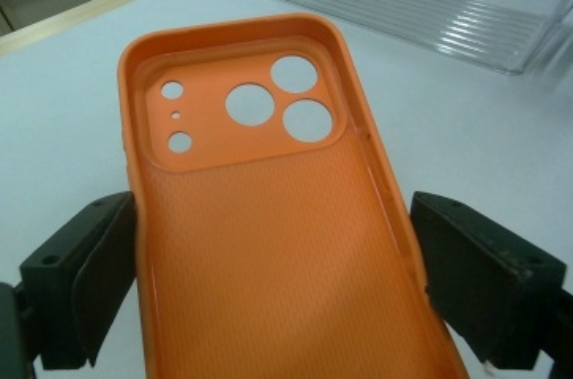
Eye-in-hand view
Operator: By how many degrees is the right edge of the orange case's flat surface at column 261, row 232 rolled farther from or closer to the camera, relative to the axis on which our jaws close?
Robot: 0 degrees
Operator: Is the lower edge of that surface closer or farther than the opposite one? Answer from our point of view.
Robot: closer
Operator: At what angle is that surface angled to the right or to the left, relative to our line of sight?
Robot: 3 degrees right
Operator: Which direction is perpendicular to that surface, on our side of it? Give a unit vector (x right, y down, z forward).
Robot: x=0.13, y=-0.33, z=-0.93
